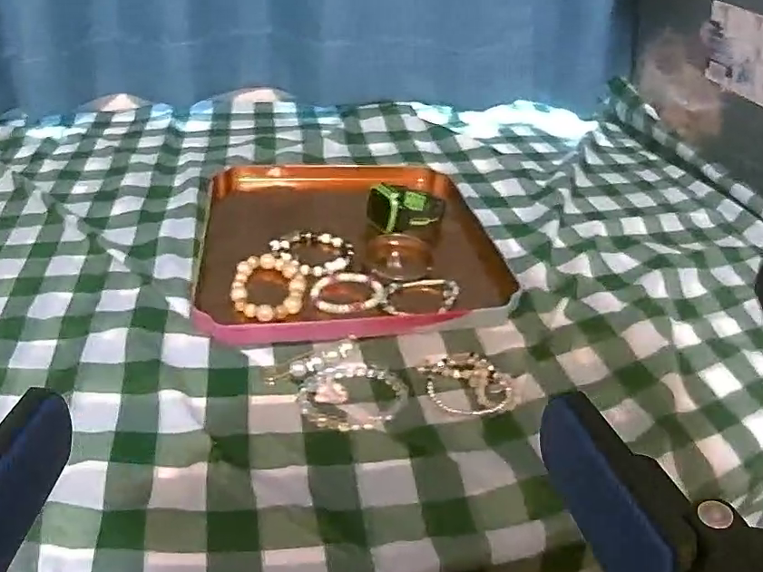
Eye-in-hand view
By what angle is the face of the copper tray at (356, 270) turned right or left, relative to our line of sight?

right by 5 degrees

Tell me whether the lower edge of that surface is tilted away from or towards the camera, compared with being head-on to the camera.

towards

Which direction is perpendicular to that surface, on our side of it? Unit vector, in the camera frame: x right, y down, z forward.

x=0.08, y=-0.80, z=-0.59

